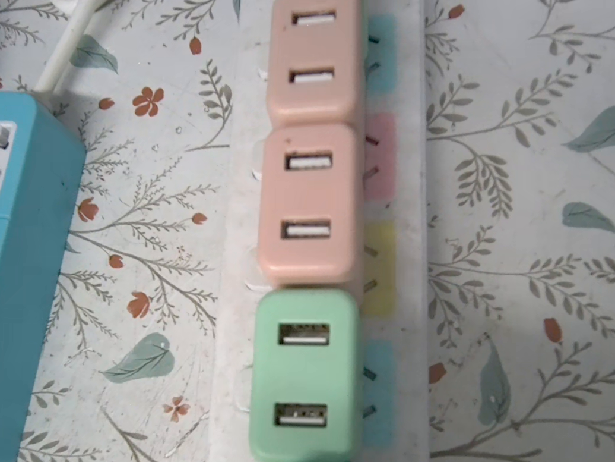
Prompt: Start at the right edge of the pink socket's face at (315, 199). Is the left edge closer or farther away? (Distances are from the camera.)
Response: farther away

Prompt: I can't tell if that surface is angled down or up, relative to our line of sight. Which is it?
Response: up

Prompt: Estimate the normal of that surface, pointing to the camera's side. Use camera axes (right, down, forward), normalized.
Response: x=-0.16, y=-0.44, z=-0.88

